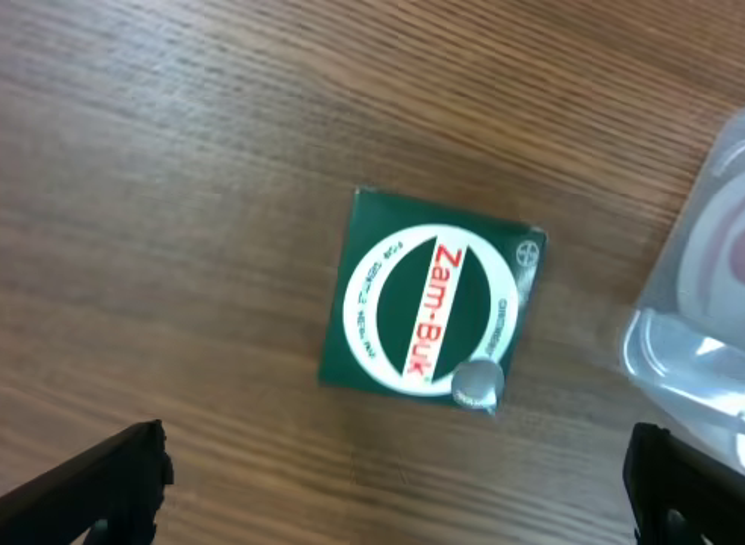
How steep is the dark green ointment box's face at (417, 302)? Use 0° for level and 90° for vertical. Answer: 2 deg
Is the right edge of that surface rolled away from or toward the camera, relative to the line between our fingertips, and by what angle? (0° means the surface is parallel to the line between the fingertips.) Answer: 3 deg away from the camera
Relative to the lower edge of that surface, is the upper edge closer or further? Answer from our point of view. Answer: closer
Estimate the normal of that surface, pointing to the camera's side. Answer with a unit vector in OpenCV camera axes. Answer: x=0.00, y=0.20, z=-0.98
